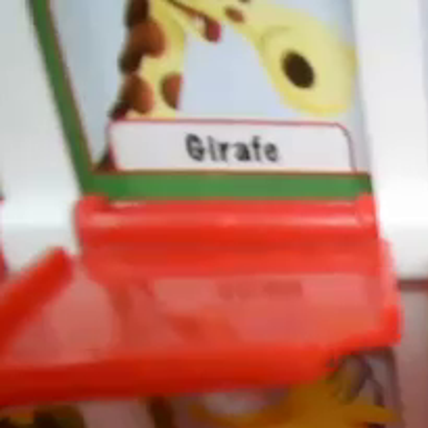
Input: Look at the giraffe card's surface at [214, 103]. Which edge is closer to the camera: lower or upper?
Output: upper
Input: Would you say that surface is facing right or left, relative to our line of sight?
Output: left
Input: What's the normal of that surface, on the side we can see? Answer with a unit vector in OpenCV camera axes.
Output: (-0.18, 0.26, -0.95)
